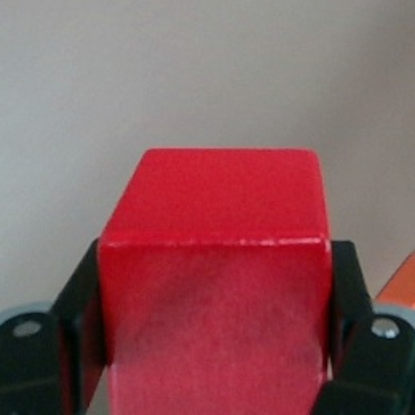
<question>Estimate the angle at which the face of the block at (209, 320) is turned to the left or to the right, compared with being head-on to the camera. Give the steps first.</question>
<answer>Normal (right, down, forward): (-0.06, 0.40, -0.91)
Result: 4° left</answer>
